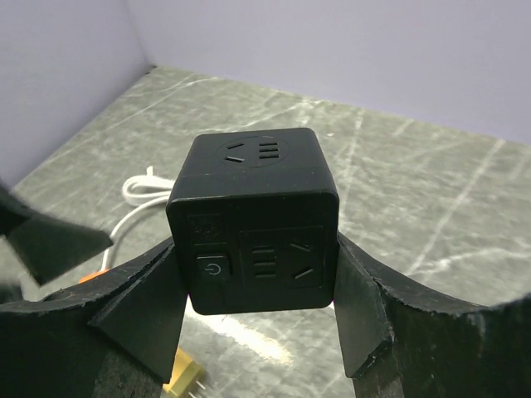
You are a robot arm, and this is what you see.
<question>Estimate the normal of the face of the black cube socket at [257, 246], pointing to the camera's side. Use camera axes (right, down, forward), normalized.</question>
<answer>[0.01, 0.49, -0.87]</answer>
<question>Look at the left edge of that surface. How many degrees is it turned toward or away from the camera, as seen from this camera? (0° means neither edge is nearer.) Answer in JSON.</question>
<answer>{"direction": "away", "degrees": 1}</answer>
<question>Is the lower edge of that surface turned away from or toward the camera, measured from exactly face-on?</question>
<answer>Away</answer>
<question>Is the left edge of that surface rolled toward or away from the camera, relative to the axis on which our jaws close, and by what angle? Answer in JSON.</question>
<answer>{"direction": "toward", "degrees": 2}</answer>
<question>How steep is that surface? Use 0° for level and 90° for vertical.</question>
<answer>66°</answer>
